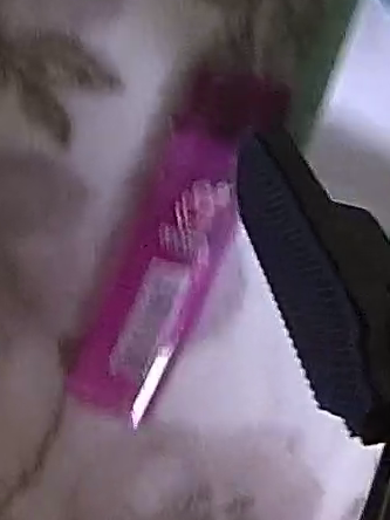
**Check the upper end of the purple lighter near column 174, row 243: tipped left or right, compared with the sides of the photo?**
right

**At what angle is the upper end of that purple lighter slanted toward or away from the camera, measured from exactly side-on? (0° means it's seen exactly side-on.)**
toward by 15°

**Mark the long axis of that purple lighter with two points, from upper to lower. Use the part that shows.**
column 236, row 68 and column 102, row 413

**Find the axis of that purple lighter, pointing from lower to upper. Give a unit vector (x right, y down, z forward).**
(0.34, -0.91, -0.25)

